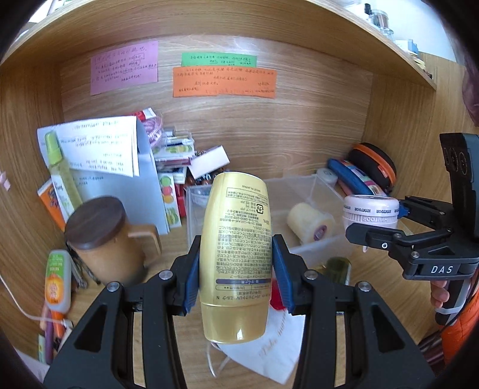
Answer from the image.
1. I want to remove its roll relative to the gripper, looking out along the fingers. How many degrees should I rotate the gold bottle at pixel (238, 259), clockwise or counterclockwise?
turn it 4 deg counterclockwise
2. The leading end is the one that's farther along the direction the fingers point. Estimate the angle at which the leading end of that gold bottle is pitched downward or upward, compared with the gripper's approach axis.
53 deg upward
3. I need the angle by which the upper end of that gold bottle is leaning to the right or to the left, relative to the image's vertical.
3 deg to the right
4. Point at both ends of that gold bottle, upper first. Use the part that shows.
(243, 172) and (233, 344)
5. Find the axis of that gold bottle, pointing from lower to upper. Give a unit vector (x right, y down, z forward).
(0.06, -0.93, 0.36)
